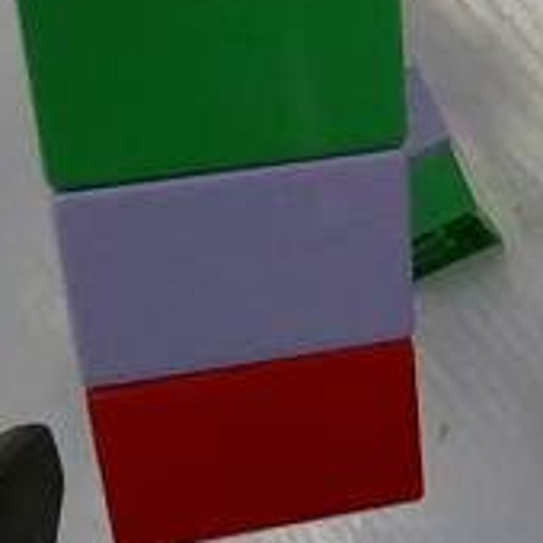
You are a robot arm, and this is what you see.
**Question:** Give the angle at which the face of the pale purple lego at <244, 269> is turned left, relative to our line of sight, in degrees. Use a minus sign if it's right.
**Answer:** -6

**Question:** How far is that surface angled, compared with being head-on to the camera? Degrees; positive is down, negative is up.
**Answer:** 23

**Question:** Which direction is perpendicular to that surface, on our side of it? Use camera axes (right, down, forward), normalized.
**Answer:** (0.12, 0.39, -0.91)

